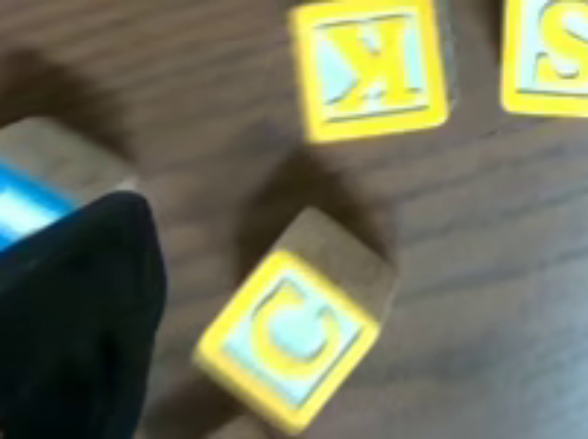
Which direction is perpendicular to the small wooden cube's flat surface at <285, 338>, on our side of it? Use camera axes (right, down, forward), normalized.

[-0.22, 0.30, -0.93]

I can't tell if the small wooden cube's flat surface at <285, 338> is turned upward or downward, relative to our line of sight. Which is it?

down

